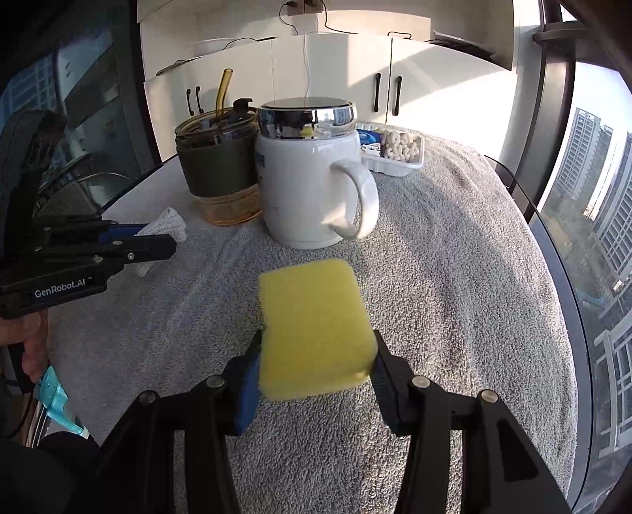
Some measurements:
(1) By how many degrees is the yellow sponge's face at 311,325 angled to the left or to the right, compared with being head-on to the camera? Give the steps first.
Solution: Normal (right, down, forward): (-0.05, -0.72, -0.70)
Result: left by 4 degrees
